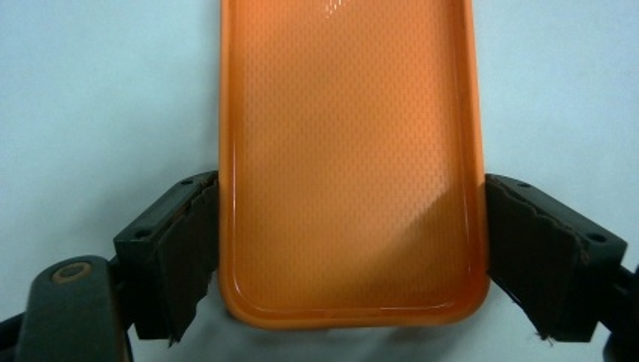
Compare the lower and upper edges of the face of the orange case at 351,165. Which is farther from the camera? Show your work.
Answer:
Normal (right, down, forward): [-0.01, -0.10, -0.99]
Result: upper
